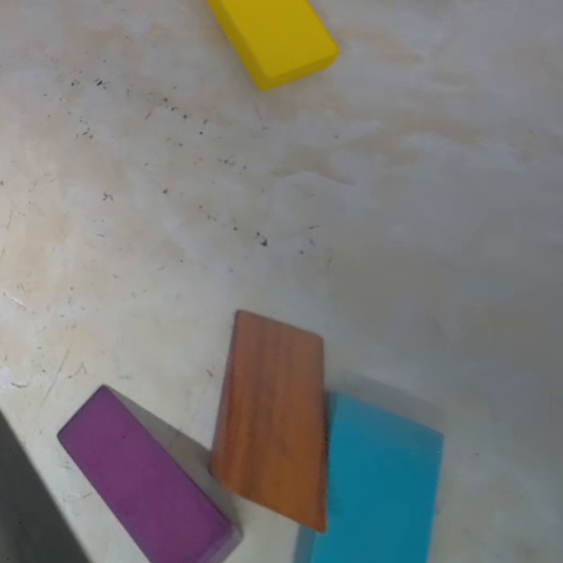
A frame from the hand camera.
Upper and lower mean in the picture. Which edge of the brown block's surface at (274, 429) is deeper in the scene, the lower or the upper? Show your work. Normal (right, down, forward): [0.28, -0.33, -0.90]
Result: The upper edge
